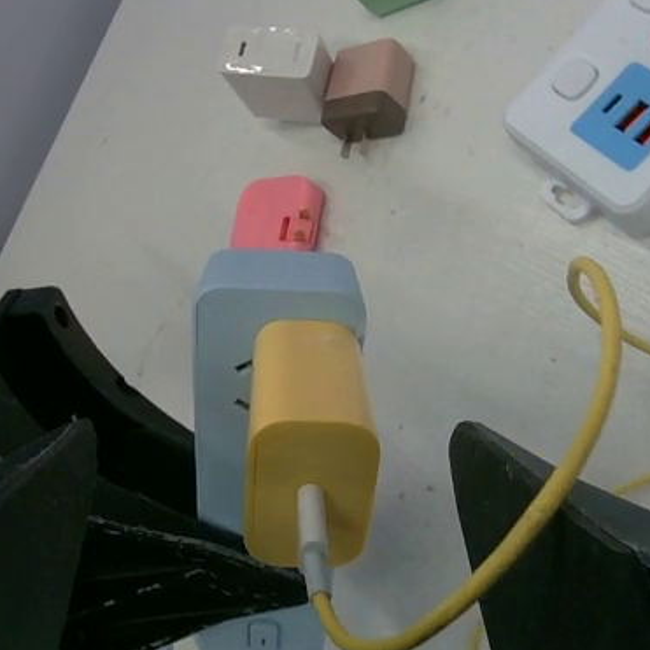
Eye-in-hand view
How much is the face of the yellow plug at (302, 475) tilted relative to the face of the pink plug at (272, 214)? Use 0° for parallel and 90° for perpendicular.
51 degrees.
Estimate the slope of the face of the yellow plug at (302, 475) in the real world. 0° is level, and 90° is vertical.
52 degrees.
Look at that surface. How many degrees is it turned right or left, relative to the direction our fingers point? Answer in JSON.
{"direction": "left", "degrees": 4}
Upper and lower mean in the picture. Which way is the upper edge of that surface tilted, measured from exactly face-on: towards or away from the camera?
Towards.
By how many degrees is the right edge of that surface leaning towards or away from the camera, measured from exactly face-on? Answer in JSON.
{"direction": "towards", "degrees": 2}
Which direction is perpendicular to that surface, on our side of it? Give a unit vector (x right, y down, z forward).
[0.00, 0.41, -0.91]
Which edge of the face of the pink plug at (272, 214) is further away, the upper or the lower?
Upper.
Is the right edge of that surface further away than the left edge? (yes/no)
No.
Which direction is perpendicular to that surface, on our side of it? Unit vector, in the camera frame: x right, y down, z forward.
[-0.56, -0.23, -0.79]
